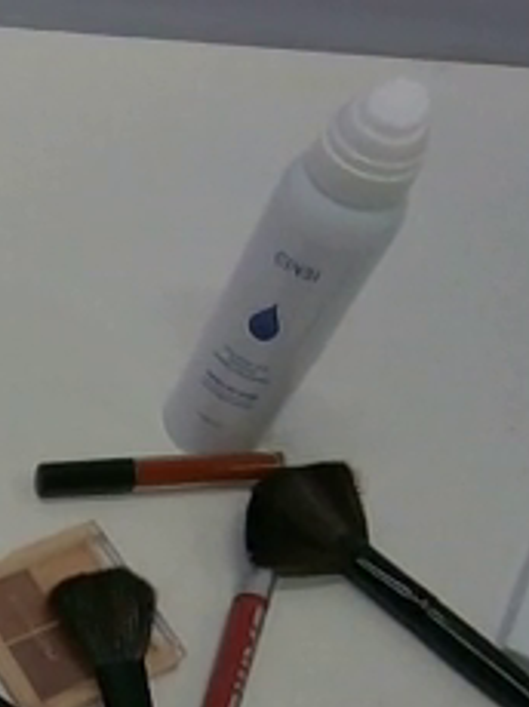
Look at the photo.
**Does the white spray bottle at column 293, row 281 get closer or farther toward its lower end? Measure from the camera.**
Farther

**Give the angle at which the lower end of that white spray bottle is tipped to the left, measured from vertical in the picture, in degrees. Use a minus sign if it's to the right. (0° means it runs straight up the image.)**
30

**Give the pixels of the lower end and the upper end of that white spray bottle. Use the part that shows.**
column 193, row 453 and column 410, row 80

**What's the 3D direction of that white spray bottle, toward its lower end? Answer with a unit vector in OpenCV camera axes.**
x=-0.37, y=0.68, z=0.63

